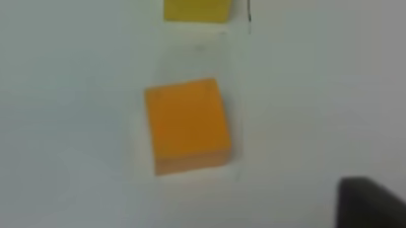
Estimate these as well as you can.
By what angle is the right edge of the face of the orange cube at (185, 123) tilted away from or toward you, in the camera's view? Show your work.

Normal (right, down, forward): (0.11, -0.33, -0.94)
Result: 5° away from me

